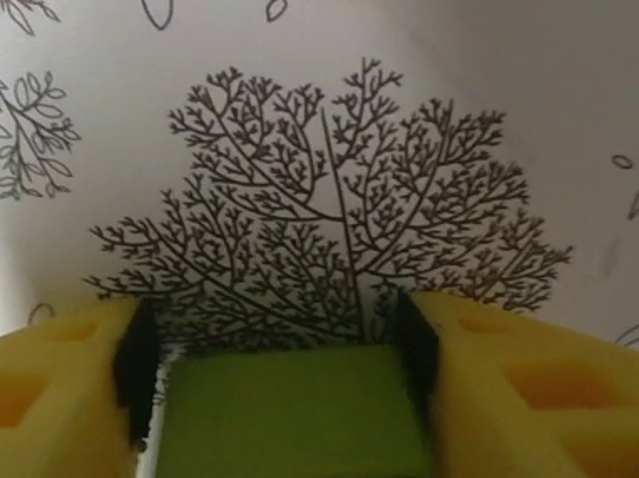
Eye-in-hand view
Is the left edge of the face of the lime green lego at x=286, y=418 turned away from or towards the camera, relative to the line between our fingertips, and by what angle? 0 degrees
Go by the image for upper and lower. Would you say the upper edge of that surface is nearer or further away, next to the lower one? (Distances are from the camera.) further away
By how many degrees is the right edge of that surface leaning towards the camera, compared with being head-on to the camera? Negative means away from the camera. 0
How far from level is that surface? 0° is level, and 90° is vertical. 89 degrees
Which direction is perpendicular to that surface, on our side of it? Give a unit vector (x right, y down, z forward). x=0.02, y=-0.82, z=-0.58
